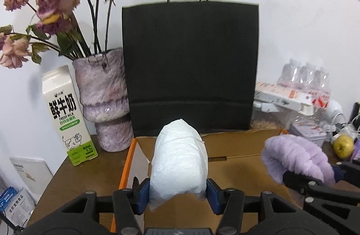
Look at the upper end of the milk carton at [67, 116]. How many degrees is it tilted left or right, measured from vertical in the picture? 21 degrees left
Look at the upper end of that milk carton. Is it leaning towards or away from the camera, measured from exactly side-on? Towards
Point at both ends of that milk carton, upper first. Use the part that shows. [52, 70] and [87, 161]
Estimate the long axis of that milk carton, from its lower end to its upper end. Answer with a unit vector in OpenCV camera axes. (-0.10, -0.89, -0.44)
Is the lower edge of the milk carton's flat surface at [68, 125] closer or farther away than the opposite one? Farther away
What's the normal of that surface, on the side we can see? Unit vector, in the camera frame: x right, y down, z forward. (0.58, 0.33, -0.74)
